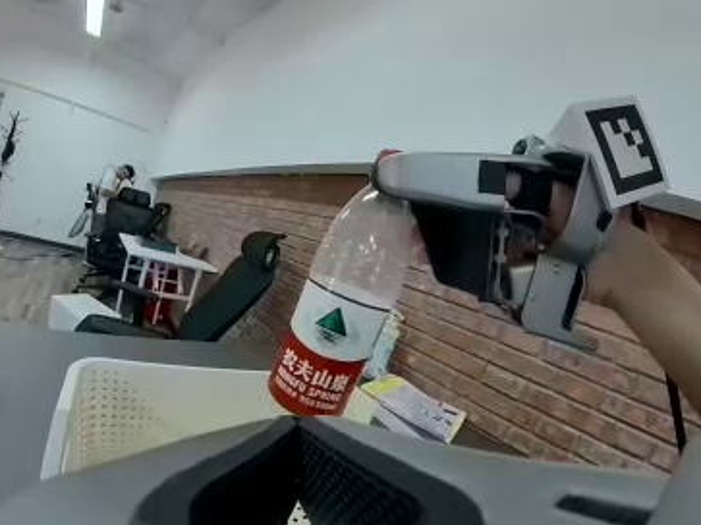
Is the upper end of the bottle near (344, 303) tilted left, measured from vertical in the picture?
nope
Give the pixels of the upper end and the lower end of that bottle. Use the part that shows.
(390, 193) and (293, 412)
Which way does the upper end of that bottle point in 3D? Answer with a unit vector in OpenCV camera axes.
[0.39, -0.92, 0.01]
